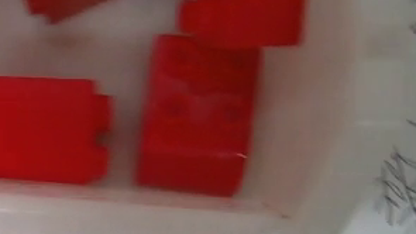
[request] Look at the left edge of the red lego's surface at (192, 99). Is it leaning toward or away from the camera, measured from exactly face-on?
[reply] toward the camera
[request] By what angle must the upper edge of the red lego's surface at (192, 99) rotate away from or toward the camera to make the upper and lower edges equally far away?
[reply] turn it toward the camera by 7°
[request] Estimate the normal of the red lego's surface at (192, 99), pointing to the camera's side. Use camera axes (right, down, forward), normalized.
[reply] [0.18, -0.09, -0.98]
